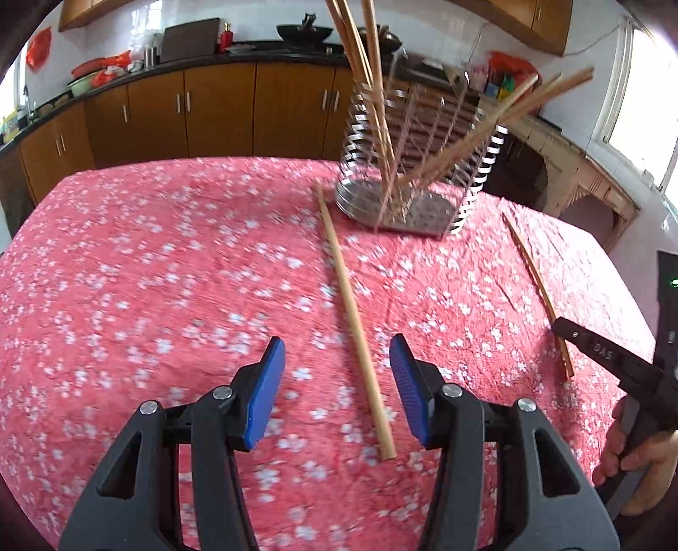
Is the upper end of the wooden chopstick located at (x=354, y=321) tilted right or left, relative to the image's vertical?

left

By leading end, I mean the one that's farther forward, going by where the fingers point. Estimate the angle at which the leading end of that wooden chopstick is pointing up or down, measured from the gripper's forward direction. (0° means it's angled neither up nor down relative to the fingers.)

35 degrees up

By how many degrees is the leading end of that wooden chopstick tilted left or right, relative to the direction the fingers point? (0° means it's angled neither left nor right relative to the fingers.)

13 degrees left

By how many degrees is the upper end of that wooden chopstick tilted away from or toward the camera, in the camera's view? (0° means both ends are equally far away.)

40 degrees away from the camera

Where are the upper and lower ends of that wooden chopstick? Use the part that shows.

(x=317, y=181) and (x=390, y=458)

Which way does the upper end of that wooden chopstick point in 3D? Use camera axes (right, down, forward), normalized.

x=-0.19, y=-0.76, z=0.63

